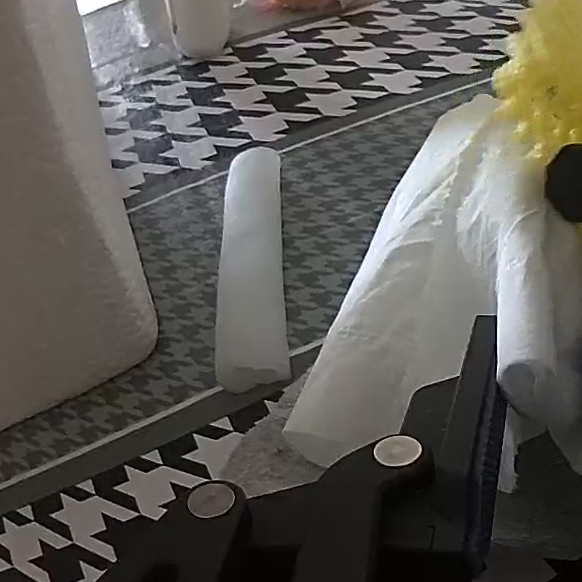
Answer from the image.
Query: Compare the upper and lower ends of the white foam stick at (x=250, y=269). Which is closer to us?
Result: Lower
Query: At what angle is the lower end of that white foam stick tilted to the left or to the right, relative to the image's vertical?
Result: 0 deg
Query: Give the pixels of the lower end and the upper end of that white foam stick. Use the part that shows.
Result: (x=254, y=392) and (x=253, y=147)
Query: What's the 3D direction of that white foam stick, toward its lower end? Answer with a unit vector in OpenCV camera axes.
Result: [0.05, 0.73, -0.68]
